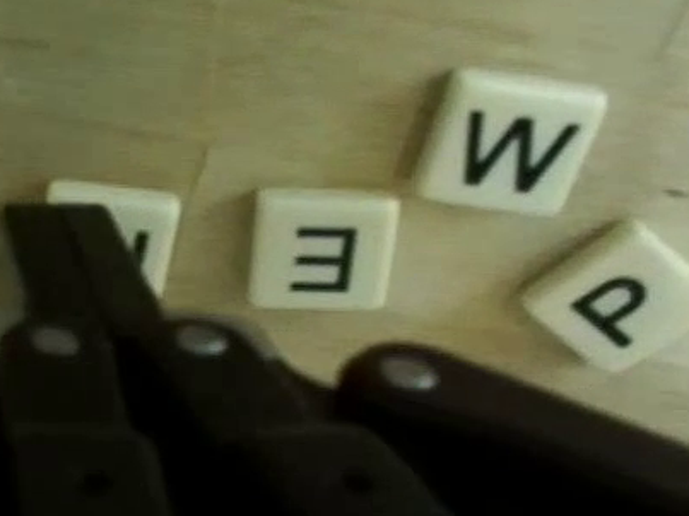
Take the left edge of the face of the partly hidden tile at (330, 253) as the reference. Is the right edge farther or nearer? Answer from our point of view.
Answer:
farther
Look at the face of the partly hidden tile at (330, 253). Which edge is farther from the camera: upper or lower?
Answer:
lower
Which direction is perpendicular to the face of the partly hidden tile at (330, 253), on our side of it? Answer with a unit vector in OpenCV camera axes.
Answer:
[0.22, 0.56, -0.80]
